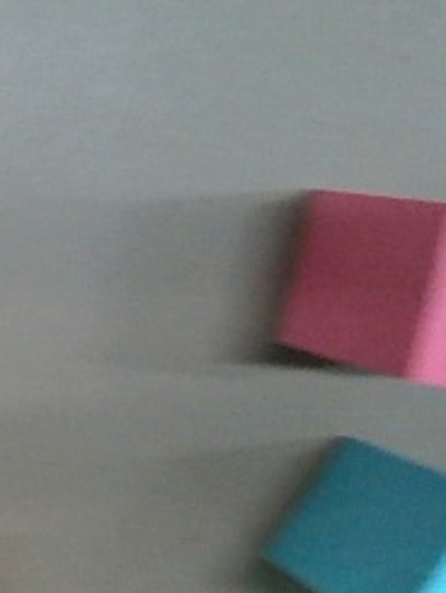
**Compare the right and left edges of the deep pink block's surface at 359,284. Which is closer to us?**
Right.

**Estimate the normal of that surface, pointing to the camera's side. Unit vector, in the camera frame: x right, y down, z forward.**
x=-0.78, y=-0.14, z=-0.61

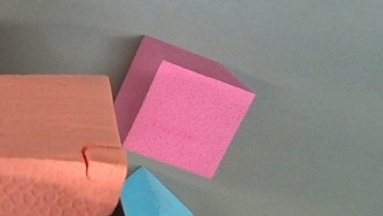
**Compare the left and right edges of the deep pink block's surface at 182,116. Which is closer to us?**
Left.

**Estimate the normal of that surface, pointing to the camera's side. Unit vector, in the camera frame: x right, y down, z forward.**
x=0.25, y=0.37, z=-0.89

